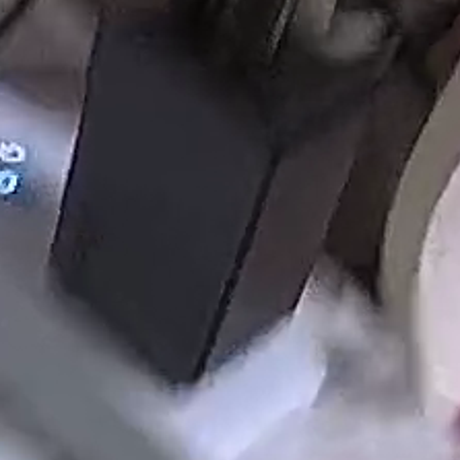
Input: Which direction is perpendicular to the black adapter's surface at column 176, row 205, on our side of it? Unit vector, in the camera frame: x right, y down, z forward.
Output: (-0.55, 0.38, -0.74)
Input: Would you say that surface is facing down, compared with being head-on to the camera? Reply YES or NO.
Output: YES
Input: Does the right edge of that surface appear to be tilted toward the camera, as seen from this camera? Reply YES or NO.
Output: YES
